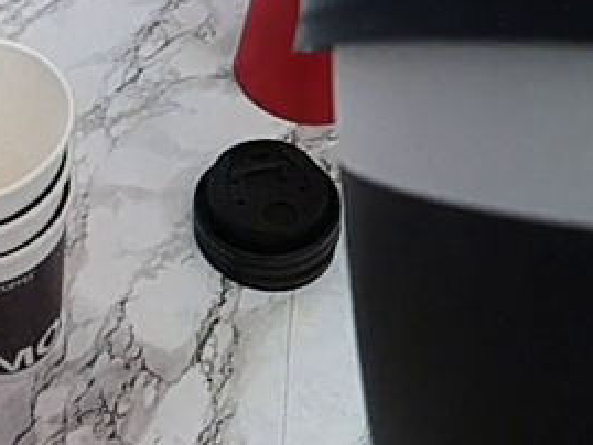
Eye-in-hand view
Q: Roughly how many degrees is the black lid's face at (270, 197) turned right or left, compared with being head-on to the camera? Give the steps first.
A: Normal (right, down, forward): (0.08, -0.62, -0.78)
Result: 4° right
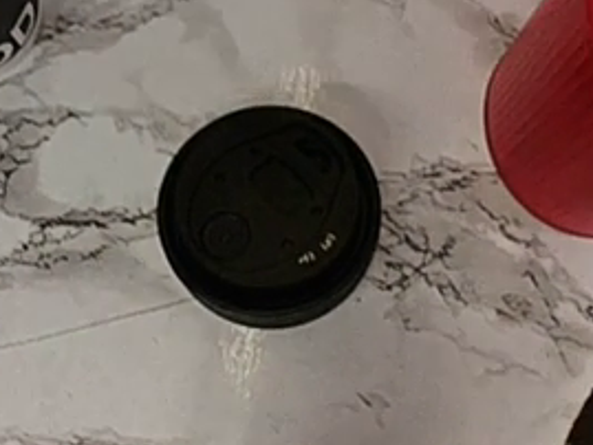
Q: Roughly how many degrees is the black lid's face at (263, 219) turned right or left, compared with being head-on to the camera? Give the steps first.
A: Normal (right, down, forward): (-0.06, -0.27, -0.96)
Result: 6° left
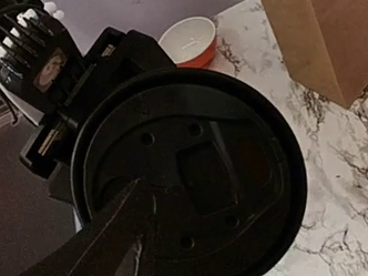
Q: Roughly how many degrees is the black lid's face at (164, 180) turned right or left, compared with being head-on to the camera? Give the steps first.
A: Normal (right, down, forward): (-0.17, -0.10, -0.98)
Result: 13° left
